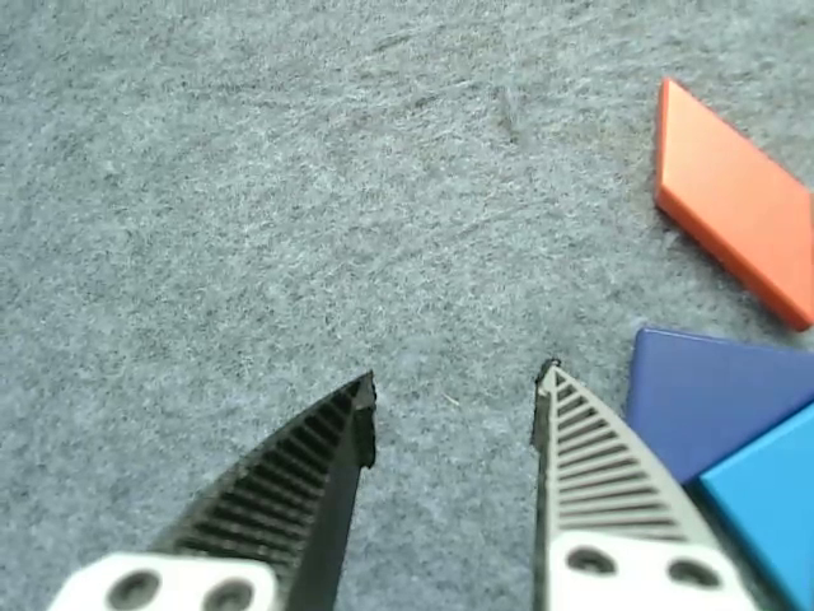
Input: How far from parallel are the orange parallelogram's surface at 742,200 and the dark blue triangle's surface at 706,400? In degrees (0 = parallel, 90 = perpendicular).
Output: 1 deg
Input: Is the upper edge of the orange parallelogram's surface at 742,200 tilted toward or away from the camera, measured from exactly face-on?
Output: away
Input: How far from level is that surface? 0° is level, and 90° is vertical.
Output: 1 deg
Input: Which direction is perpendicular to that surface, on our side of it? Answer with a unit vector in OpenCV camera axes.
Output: [-0.19, -0.27, -0.94]
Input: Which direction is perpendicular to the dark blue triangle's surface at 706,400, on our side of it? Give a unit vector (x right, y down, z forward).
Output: [-0.20, -0.26, -0.95]
